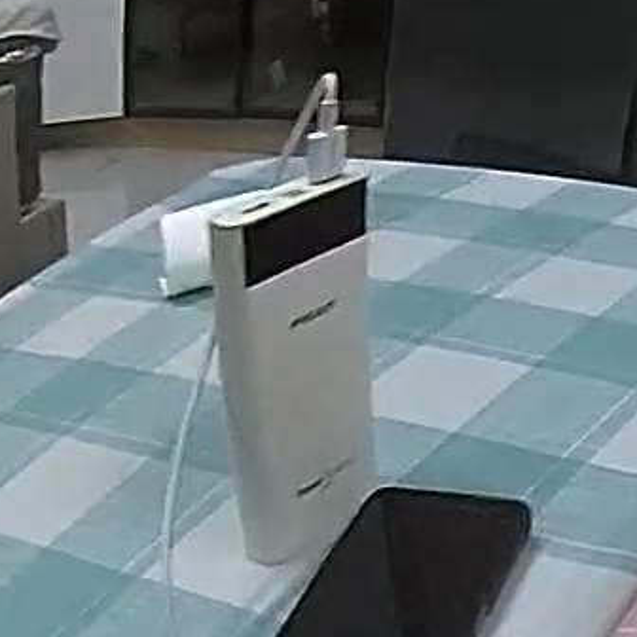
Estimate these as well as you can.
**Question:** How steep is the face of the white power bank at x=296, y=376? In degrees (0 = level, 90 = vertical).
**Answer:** 88 degrees

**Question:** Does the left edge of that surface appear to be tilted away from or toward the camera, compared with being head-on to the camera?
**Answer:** toward the camera

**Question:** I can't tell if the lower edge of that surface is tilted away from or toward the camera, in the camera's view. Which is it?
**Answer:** away from the camera

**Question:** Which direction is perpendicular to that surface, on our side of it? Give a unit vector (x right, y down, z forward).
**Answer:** [0.61, 0.21, -0.76]

